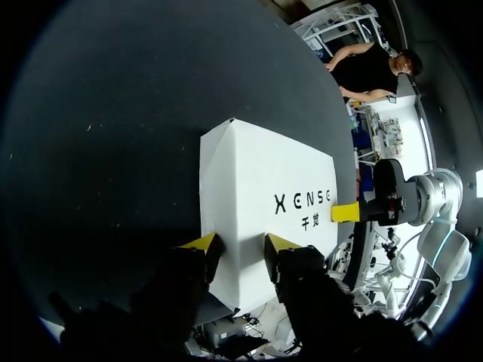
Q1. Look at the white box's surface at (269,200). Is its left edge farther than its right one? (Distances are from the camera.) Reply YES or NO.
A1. NO

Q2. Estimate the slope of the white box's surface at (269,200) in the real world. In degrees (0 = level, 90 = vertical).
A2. 1 degree

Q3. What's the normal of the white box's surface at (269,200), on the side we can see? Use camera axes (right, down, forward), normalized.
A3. [0.61, -0.06, -0.79]

